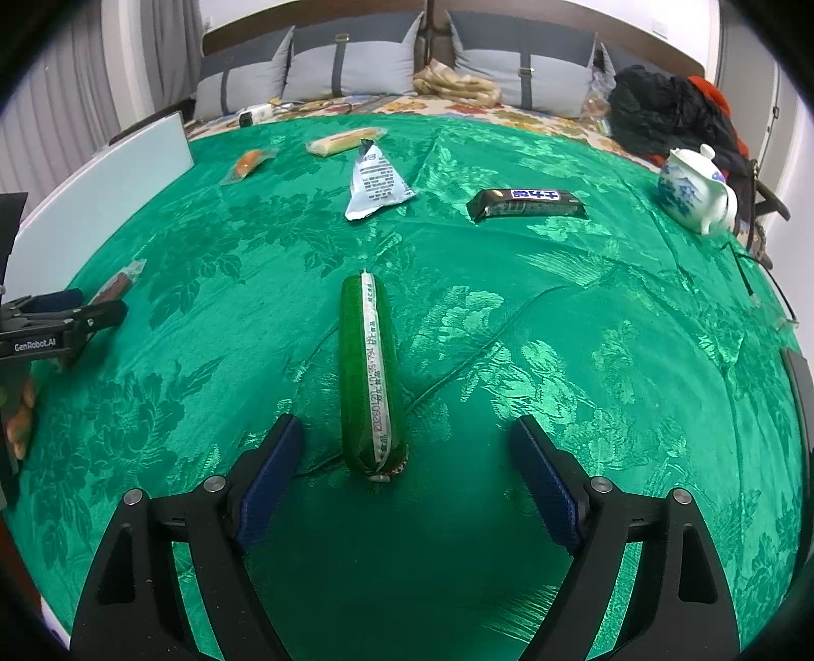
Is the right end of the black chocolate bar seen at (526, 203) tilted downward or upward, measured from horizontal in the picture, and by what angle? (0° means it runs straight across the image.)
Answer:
0°
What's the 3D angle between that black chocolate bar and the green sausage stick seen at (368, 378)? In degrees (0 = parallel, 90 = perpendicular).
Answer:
86°
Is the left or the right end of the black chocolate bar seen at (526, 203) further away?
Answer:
right
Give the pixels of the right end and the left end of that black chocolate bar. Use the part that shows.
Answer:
(586, 204) and (466, 205)
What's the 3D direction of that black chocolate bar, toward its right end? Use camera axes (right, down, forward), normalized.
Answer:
[0.98, -0.17, 0.12]
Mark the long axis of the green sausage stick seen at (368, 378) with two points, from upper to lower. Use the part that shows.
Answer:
(362, 272) and (378, 483)
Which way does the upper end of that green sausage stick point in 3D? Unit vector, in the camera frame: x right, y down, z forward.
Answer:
[-0.13, -0.79, 0.61]
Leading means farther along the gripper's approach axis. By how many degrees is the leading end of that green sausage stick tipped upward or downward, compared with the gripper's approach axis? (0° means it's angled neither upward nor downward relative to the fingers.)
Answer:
39° up
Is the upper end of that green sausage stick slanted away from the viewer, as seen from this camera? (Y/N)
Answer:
Y
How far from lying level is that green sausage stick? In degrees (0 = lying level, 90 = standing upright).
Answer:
1°
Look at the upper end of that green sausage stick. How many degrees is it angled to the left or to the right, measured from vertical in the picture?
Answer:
4° left
